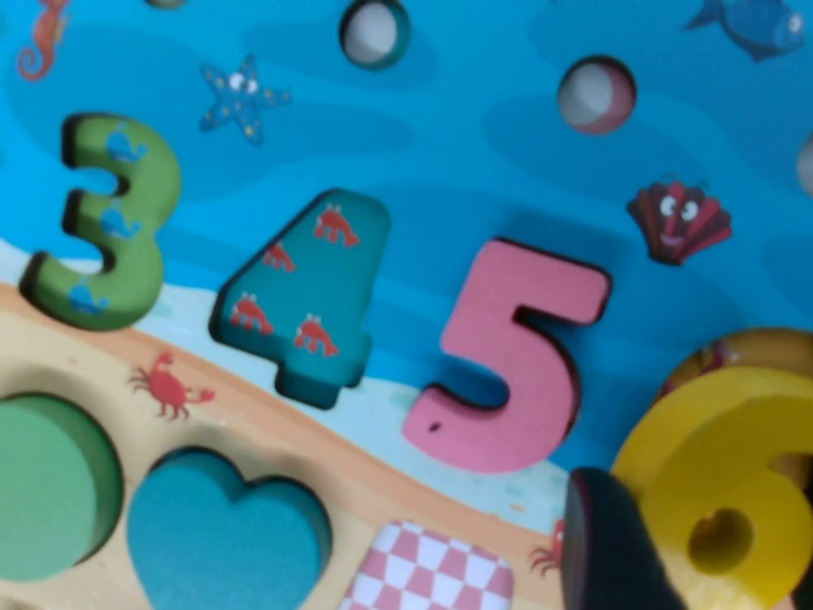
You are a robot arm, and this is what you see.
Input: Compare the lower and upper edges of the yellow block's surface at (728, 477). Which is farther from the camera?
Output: lower
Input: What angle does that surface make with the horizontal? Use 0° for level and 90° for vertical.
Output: 14 deg
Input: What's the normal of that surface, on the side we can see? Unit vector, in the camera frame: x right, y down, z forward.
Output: (0.07, 0.20, -0.98)
